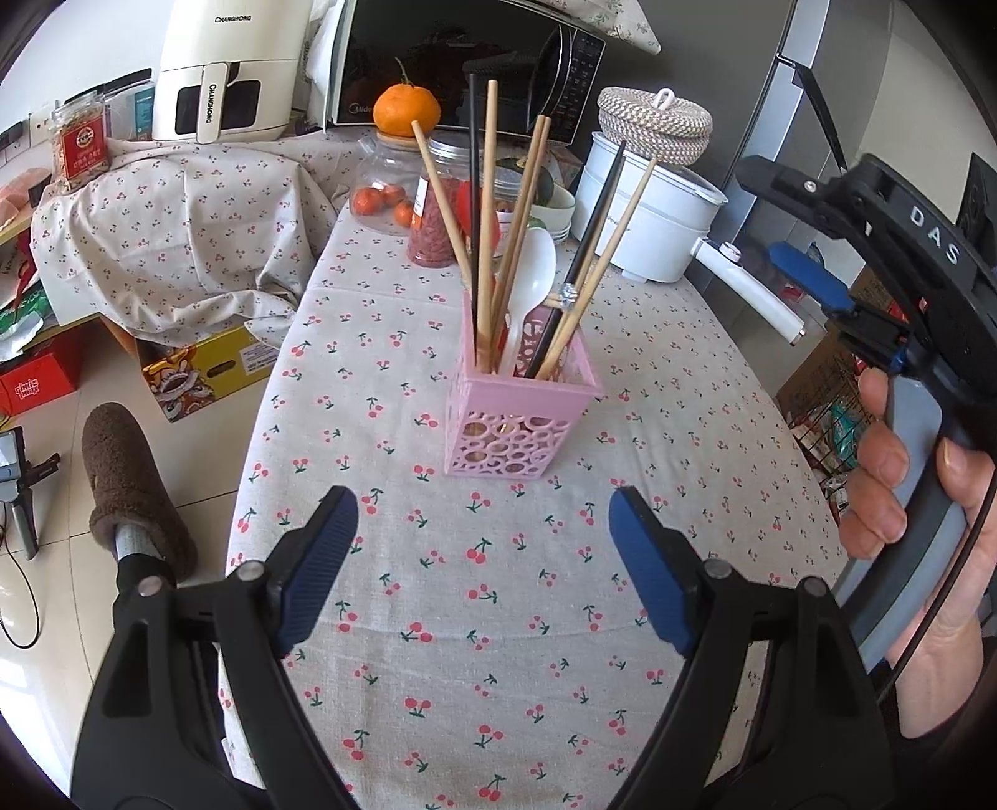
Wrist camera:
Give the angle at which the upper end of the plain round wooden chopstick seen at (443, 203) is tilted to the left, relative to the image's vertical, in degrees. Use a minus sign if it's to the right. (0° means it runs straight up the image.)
19
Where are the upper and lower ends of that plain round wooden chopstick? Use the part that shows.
(413, 121) and (472, 288)
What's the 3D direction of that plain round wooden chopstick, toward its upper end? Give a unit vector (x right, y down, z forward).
[-0.29, -0.84, -0.46]
